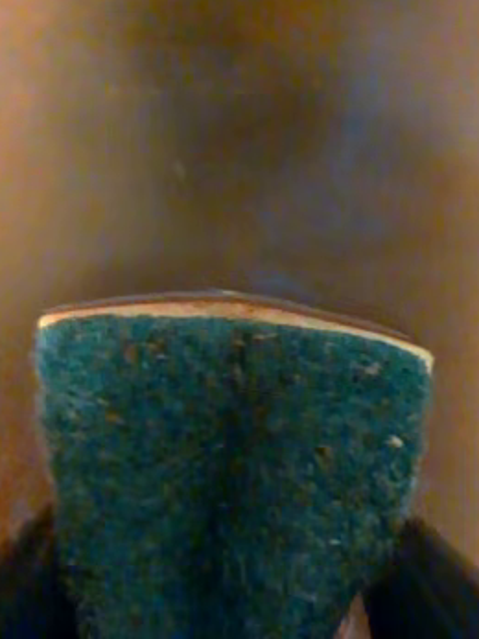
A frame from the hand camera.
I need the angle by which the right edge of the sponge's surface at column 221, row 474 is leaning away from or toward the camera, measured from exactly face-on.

2 deg toward the camera

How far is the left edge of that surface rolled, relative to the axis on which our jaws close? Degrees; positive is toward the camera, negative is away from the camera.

-1

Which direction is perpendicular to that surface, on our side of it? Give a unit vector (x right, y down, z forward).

(0.00, 0.05, -1.00)

